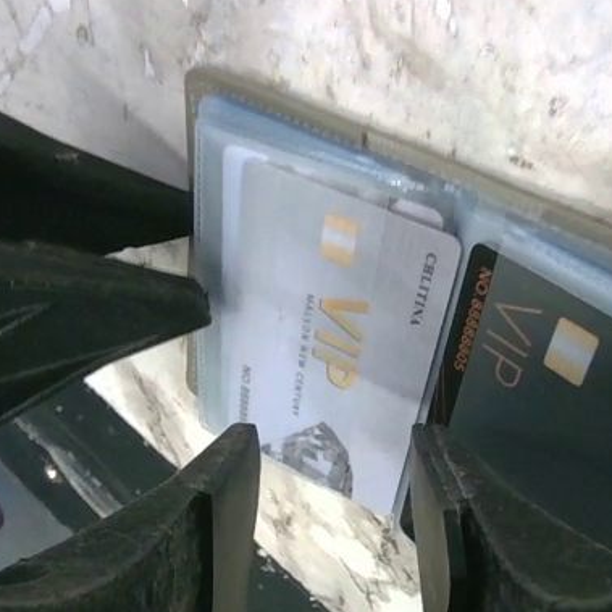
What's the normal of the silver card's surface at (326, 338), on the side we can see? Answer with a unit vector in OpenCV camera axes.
(-0.60, 0.37, -0.71)

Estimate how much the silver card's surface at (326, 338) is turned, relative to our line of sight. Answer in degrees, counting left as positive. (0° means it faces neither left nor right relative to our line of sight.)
39

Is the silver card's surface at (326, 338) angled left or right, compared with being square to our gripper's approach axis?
Left.

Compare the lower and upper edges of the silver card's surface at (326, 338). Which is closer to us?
Upper.

